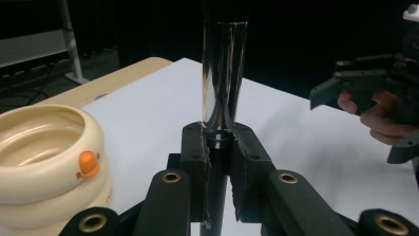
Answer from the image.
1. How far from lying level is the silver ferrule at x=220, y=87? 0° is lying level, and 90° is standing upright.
83 degrees
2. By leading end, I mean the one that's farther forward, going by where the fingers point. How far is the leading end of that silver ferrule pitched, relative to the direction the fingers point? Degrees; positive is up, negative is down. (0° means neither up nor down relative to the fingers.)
-75
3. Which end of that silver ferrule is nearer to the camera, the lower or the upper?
Upper
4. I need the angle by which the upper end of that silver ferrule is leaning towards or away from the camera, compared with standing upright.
Away by 5 degrees
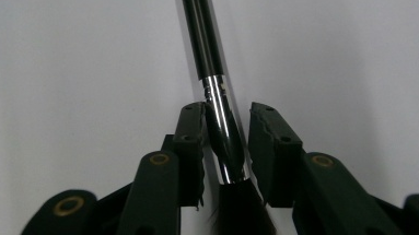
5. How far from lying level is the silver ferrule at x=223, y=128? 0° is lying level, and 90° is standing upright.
1 degree
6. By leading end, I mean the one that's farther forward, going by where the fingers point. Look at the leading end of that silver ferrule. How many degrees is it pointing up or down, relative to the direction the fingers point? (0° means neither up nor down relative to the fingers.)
Up by 67 degrees
